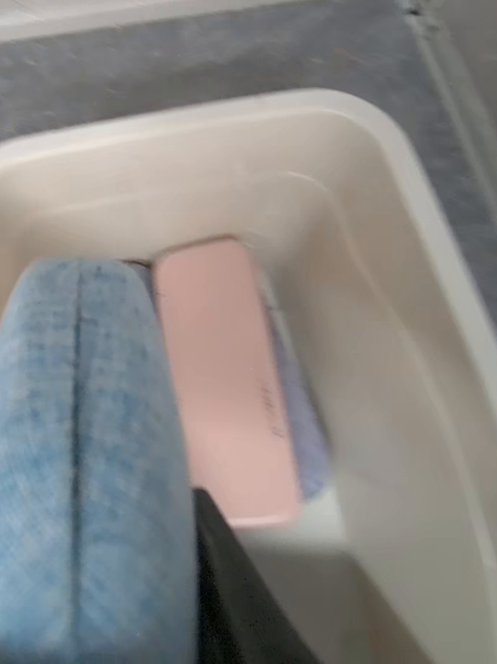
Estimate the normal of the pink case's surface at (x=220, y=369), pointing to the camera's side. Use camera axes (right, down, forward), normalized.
[0.15, -0.20, -0.97]
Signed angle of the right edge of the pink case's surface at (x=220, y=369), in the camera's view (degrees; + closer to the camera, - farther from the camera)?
-6
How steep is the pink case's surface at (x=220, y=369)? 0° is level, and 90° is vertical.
3 degrees
